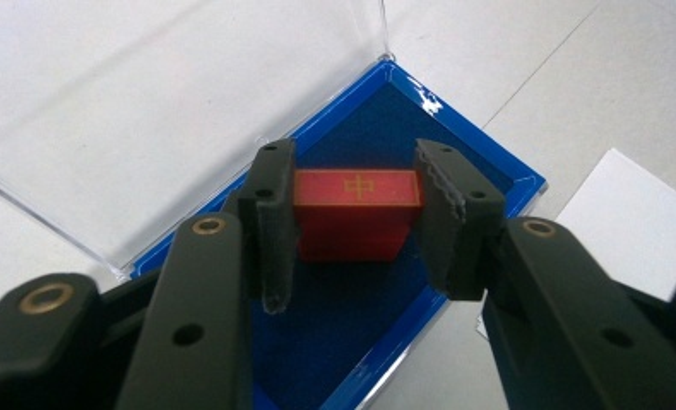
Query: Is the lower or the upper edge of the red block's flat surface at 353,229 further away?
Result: Lower.
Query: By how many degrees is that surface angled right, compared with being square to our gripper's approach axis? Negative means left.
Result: 3
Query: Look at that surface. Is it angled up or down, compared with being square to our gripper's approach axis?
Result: Down.
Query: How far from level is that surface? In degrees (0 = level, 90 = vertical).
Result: 73°.
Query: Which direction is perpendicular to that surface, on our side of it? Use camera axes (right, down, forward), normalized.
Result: [0.06, 0.79, -0.61]
